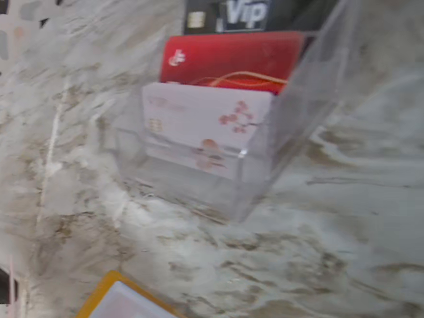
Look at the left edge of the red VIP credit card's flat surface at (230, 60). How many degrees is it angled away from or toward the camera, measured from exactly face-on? away from the camera by 31 degrees
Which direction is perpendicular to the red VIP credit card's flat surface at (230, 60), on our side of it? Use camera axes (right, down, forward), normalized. [-0.52, 0.06, -0.85]
